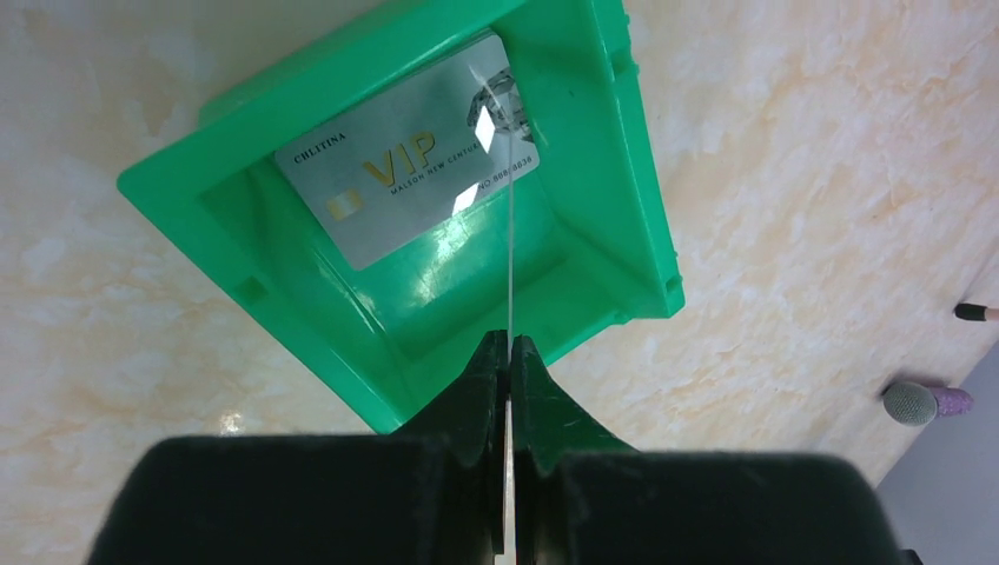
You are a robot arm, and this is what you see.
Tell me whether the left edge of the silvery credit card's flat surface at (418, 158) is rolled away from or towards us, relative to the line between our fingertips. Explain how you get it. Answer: Normal (right, down, forward): (0.42, 0.51, -0.75)
Line between the fingertips: (1.00, 0.00, -0.02)
Result: Towards us
